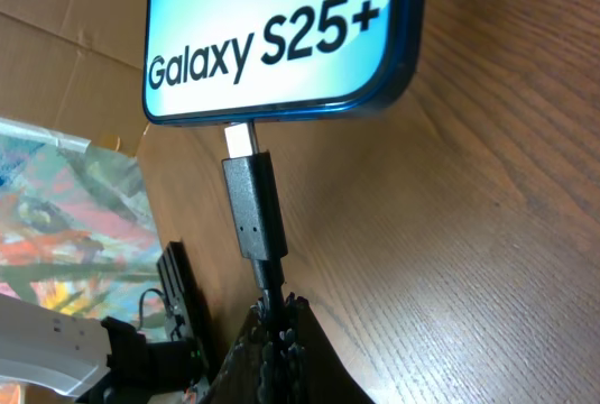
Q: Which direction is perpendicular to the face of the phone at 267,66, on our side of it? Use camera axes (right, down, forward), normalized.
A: [-0.55, 0.03, -0.83]
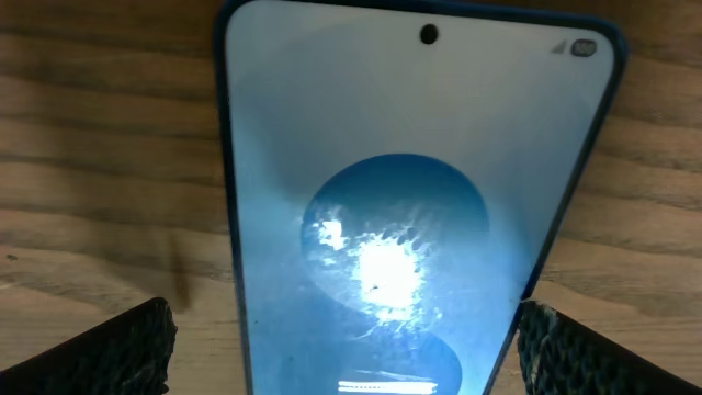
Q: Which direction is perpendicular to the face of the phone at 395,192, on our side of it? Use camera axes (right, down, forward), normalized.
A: [0.01, 0.46, -0.89]
